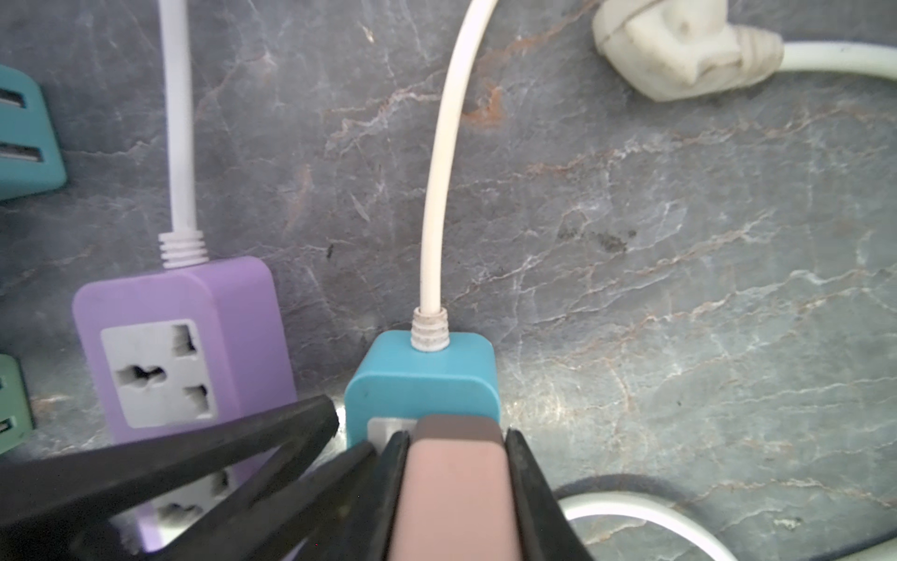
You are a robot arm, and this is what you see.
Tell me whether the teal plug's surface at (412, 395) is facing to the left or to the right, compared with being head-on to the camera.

Left.

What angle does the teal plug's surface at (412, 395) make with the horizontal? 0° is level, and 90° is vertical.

4 degrees.

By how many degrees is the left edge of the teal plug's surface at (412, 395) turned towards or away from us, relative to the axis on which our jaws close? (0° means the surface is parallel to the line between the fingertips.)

Away by 4 degrees.

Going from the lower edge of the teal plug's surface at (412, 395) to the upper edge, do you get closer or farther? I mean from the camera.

Closer.

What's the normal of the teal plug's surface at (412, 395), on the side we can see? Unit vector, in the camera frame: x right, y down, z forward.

[-0.07, 0.13, -0.99]

